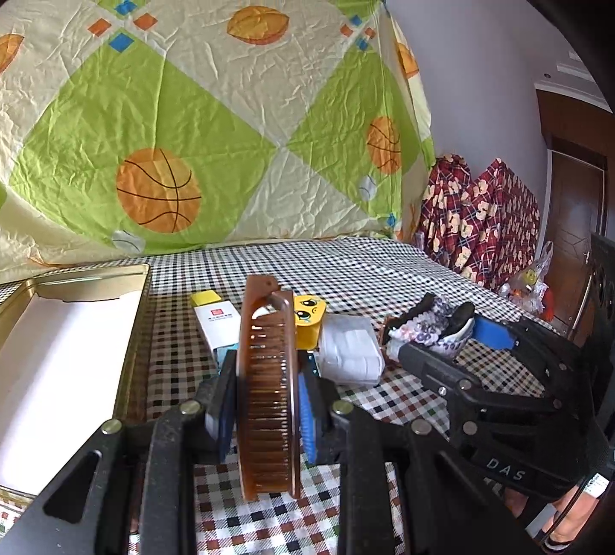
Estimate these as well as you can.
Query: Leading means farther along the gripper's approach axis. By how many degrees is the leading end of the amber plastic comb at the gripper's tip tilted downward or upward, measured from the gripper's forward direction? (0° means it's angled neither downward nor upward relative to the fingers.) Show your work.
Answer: Ends: upper (265, 274); lower (272, 501)
Axis, lower to upper (right, down, forward): [-0.10, -0.89, 0.44]
Fingers: [-0.17, -0.21, 0.96]
Result: 51 degrees upward
